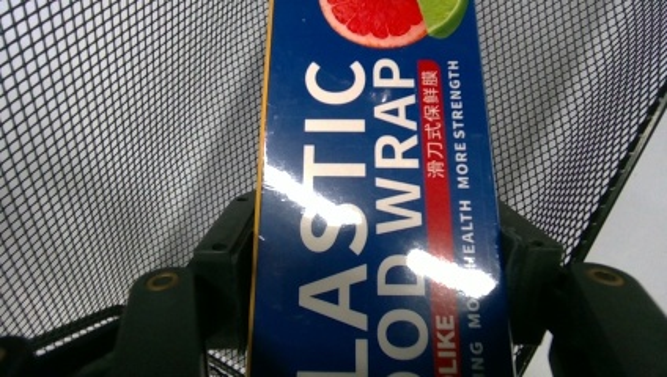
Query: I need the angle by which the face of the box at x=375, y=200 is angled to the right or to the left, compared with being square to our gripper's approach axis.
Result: 2 degrees to the left
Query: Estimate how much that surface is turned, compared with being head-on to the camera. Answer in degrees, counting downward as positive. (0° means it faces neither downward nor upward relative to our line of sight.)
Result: -10
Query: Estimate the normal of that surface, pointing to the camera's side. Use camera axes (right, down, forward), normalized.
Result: [-0.03, -0.21, -0.98]
